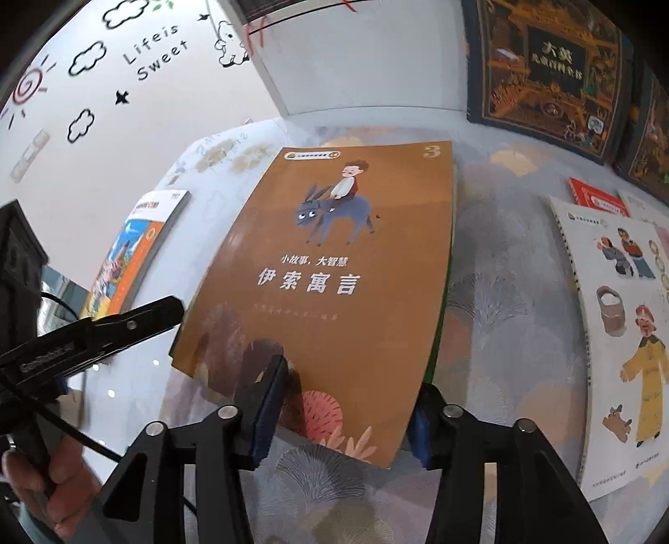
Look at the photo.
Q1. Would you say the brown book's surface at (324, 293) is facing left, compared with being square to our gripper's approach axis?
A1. yep

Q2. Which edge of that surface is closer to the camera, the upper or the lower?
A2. lower

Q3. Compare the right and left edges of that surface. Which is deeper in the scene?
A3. left

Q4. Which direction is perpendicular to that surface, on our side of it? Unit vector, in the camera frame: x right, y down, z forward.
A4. x=-0.28, y=-0.50, z=-0.82

